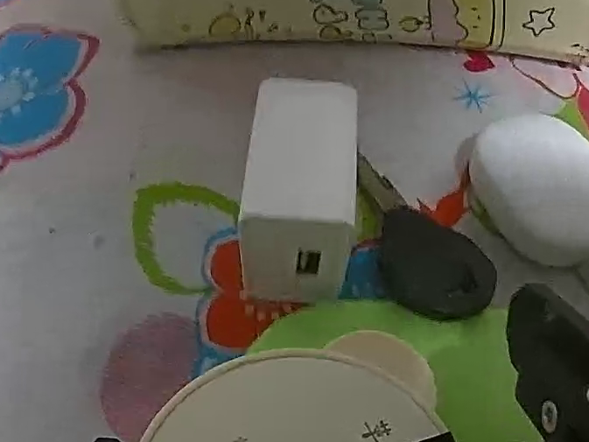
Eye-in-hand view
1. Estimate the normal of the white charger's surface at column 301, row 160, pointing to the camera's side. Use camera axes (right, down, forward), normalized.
(0.02, -0.56, -0.83)
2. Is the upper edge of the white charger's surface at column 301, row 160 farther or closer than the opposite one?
farther
